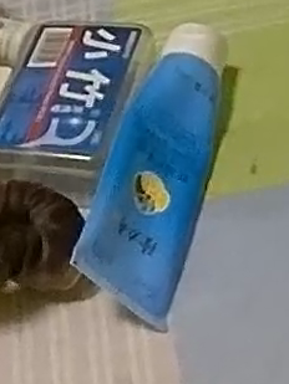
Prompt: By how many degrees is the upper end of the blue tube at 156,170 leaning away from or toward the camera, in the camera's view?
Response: Away by 35°

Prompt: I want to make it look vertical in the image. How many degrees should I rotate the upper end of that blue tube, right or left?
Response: Turn it left by 17°

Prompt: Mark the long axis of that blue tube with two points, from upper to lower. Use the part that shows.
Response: 200,24 and 111,315

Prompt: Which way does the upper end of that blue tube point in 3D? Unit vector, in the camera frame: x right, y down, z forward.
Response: x=0.25, y=-0.81, z=0.54

